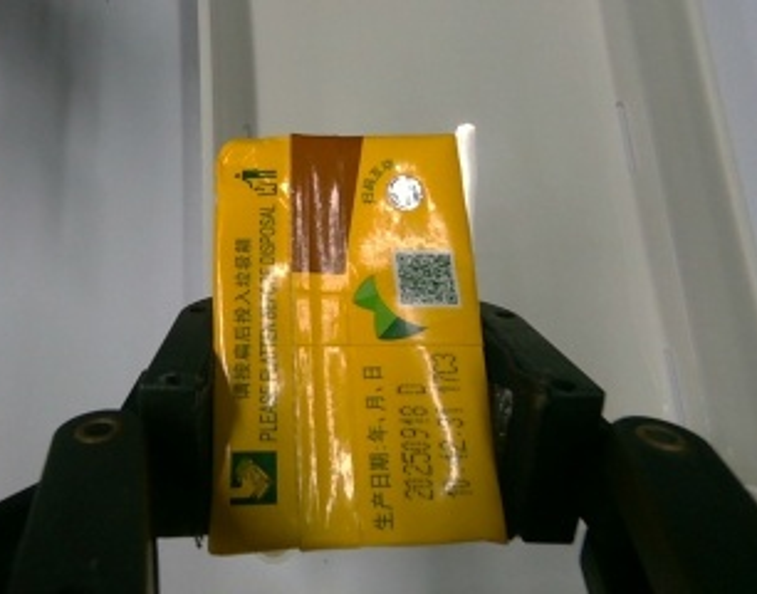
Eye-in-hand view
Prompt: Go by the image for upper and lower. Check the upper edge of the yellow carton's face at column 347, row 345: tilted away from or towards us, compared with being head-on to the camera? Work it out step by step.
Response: Normal (right, down, forward): (0.13, -0.24, -0.96)
Result: away from us

